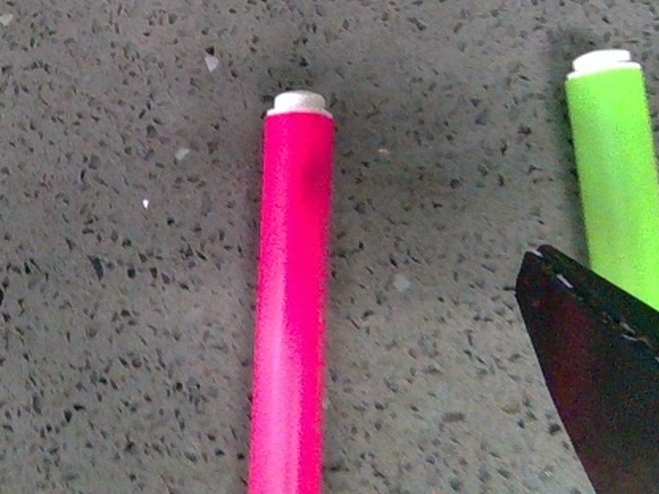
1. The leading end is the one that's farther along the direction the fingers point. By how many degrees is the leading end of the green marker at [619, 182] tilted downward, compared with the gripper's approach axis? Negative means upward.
-50
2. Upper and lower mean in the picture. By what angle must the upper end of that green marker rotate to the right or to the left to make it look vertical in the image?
turn it 11° right
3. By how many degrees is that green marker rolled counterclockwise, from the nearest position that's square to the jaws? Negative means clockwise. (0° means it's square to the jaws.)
7
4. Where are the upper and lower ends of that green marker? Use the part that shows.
[594, 51] and [645, 321]
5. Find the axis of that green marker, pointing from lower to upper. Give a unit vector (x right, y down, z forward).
[-0.09, -1.00, -0.04]
